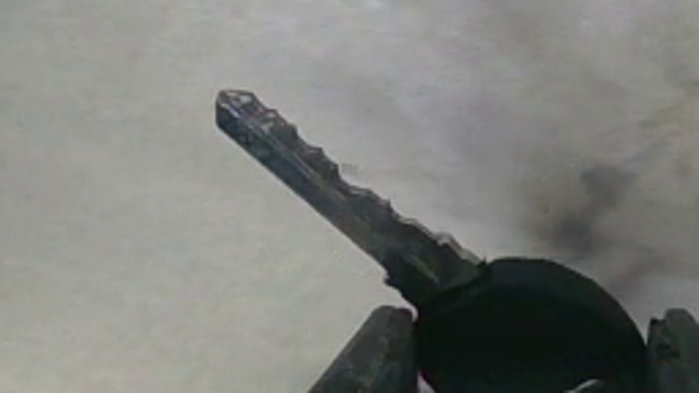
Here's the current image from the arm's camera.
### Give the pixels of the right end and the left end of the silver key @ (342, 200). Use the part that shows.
(463, 298) and (217, 98)

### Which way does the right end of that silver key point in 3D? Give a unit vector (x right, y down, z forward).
x=0.77, y=0.64, z=0.08

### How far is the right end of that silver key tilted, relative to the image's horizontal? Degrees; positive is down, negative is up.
39

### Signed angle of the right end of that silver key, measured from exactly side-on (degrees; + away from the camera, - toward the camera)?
4

